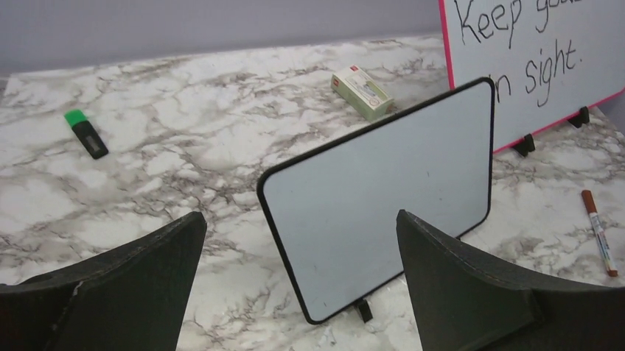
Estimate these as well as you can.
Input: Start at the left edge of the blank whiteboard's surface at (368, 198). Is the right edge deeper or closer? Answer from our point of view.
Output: deeper
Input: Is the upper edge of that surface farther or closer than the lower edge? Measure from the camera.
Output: closer
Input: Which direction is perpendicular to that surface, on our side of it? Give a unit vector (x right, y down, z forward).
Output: (0.43, 0.34, -0.83)
